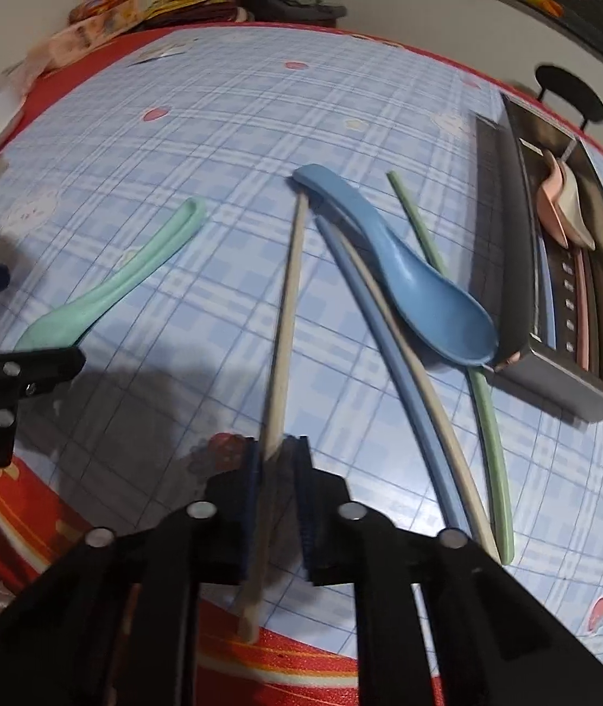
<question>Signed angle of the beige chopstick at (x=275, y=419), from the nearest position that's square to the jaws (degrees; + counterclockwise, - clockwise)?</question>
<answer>-8</answer>
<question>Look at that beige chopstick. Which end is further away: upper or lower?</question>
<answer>Upper</answer>
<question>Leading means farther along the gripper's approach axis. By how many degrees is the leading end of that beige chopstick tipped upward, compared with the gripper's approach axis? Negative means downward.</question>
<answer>57</answer>
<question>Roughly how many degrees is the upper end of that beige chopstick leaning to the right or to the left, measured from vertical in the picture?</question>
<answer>7 deg right</answer>
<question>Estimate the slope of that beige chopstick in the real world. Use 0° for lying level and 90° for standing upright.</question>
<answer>0 deg</answer>
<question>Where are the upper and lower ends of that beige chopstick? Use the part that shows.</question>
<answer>(x=300, y=191) and (x=247, y=643)</answer>
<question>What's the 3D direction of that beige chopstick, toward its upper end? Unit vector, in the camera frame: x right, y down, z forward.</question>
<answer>x=0.09, y=-0.93, z=0.35</answer>
